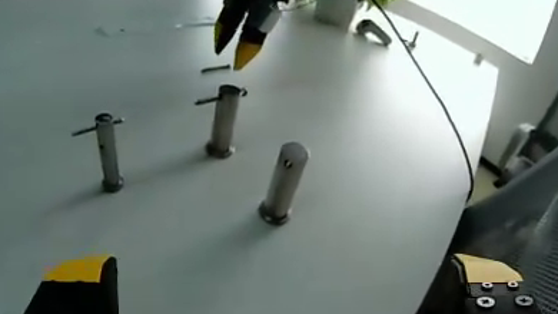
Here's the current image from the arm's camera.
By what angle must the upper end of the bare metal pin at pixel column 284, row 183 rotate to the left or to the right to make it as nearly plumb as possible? turn it 1° to the right
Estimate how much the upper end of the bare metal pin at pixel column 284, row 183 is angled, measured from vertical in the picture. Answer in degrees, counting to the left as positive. -18
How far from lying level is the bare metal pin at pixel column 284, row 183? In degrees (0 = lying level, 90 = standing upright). 89°
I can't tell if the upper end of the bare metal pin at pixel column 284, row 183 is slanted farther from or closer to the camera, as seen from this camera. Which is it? closer to the camera
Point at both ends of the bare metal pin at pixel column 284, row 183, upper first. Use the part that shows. column 297, row 142 and column 271, row 223
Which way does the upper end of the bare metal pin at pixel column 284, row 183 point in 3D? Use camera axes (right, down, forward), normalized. [0.22, -0.77, -0.60]
